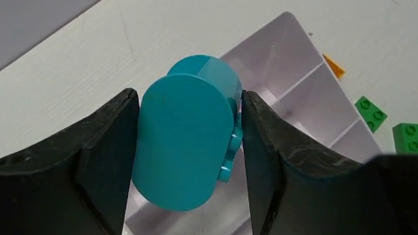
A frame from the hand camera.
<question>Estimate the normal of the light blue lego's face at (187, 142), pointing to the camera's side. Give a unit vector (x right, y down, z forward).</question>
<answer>x=-0.13, y=0.33, z=-0.94</answer>
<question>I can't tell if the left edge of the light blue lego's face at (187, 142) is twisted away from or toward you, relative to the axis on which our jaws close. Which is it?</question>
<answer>Away from me</answer>
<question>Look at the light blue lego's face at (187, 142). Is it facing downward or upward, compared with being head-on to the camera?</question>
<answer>Downward</answer>
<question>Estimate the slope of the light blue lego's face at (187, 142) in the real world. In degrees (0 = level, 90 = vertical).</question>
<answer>38 deg</answer>
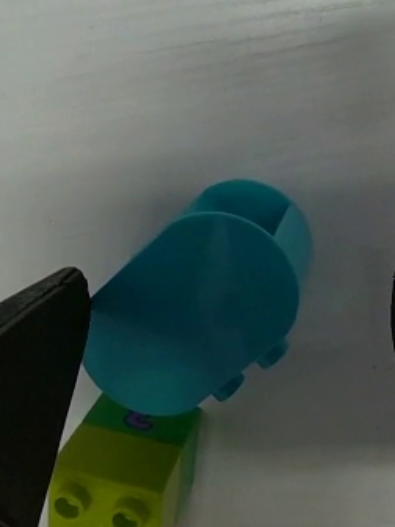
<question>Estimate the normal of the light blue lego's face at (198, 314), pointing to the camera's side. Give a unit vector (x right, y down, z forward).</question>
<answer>x=-0.27, y=0.35, z=-0.90</answer>
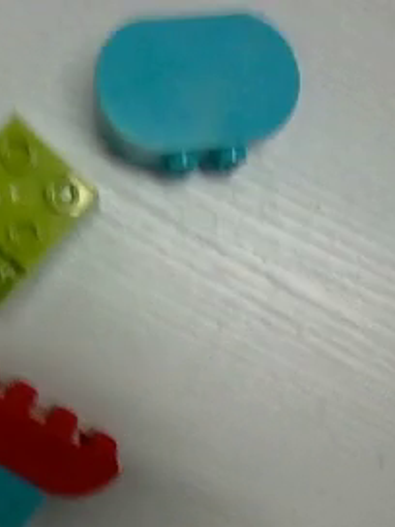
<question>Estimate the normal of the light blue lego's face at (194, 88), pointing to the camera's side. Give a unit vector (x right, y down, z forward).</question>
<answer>x=0.10, y=-0.06, z=-0.99</answer>
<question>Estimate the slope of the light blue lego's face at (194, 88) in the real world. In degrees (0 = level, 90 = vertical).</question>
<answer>1 deg</answer>
